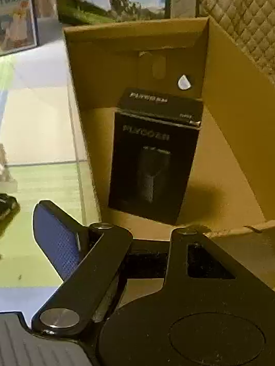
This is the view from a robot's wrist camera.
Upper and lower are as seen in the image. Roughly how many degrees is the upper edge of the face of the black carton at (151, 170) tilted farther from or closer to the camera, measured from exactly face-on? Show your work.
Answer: Normal (right, down, forward): x=-0.23, y=0.68, z=-0.69
Result: closer to the camera by 43°
